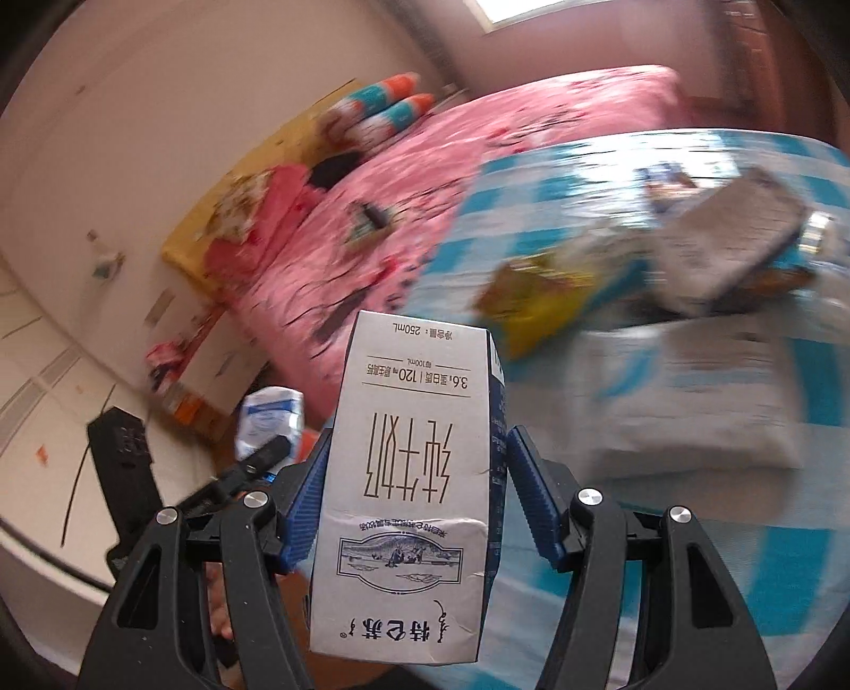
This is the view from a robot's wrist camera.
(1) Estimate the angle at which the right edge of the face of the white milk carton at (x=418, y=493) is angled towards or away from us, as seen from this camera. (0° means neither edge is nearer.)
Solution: Away by 4 degrees.
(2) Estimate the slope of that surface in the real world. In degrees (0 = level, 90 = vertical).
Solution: 40 degrees.
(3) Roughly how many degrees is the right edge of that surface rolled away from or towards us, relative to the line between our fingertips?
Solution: Away by 6 degrees.
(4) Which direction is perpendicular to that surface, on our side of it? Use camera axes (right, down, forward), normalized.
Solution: x=0.10, y=-0.52, z=-0.85
